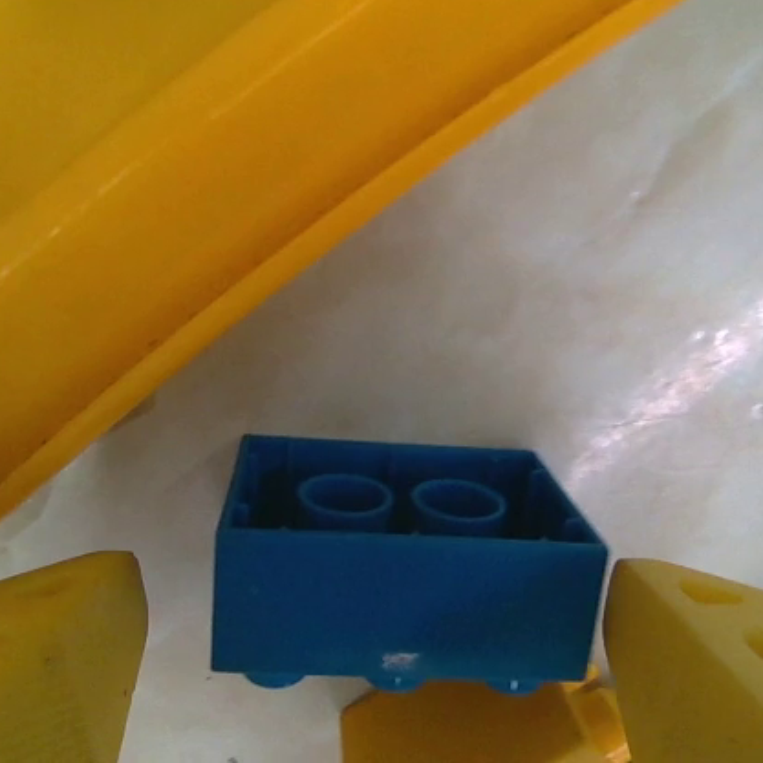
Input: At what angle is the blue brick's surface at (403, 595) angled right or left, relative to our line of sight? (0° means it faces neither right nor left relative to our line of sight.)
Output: 6° right
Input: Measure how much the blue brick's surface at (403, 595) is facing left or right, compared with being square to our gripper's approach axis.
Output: 4° right
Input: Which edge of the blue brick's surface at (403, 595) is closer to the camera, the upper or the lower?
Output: The upper edge
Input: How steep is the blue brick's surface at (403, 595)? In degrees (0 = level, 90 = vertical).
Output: 9°
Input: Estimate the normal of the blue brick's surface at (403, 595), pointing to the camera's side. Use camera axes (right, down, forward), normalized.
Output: (0.07, 0.16, -0.98)
